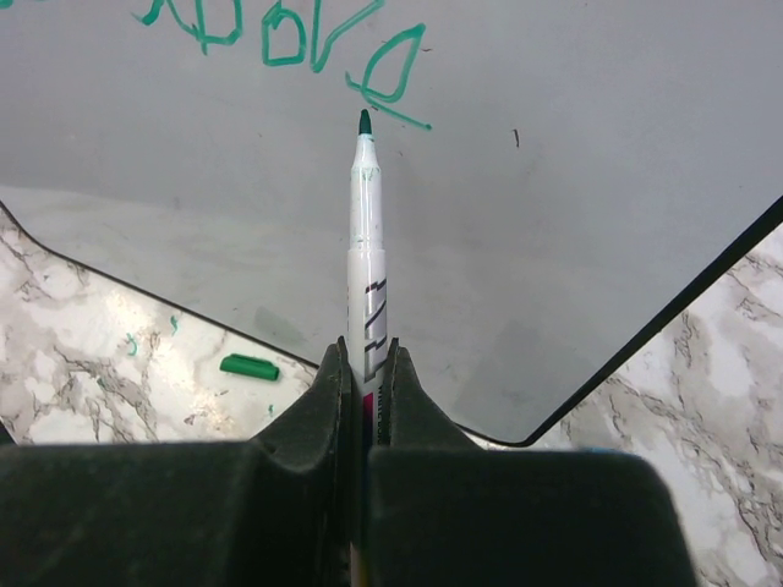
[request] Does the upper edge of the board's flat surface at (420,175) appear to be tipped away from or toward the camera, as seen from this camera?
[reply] toward
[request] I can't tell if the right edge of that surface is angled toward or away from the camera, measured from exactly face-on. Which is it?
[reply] toward
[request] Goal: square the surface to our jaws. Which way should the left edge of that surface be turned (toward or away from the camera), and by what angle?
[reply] turn it 22 degrees toward the camera
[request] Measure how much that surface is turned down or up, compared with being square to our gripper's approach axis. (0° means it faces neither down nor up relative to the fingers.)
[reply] 4 degrees down
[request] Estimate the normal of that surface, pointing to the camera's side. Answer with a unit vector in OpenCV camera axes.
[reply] (-0.37, 0.75, -0.55)
